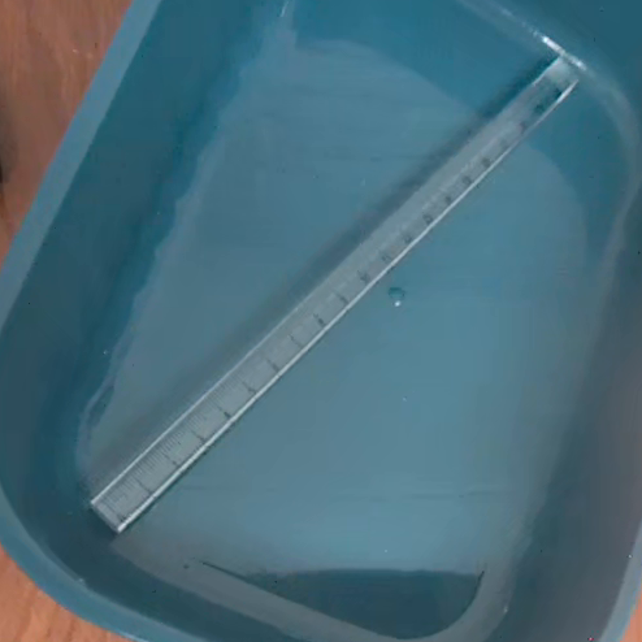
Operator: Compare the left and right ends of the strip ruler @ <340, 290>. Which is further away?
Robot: The right end.
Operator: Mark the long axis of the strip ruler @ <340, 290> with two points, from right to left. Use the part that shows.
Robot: <574, 65> and <101, 520>
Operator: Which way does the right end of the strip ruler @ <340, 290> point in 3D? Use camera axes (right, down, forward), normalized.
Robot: [0.70, -0.65, 0.30]
